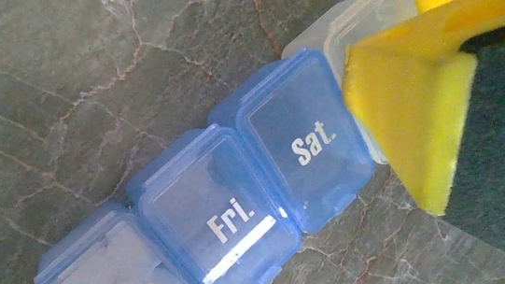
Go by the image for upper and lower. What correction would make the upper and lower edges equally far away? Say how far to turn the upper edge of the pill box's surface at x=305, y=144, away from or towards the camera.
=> Turn it 4° away from the camera.
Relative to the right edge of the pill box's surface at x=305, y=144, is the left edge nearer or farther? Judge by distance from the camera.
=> Nearer.
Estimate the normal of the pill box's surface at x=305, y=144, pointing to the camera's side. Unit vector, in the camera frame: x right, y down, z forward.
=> (0.49, 0.04, -0.87)
